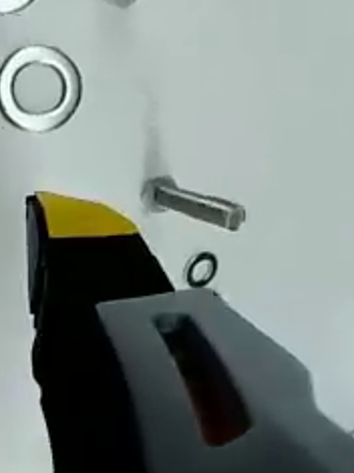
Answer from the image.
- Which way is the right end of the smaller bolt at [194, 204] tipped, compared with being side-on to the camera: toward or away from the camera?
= toward the camera
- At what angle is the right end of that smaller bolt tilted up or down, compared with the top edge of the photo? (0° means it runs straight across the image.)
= 18° down
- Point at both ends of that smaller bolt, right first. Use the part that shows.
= [245, 220] and [143, 187]
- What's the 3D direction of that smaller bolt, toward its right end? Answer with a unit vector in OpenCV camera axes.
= [0.49, 0.27, -0.83]
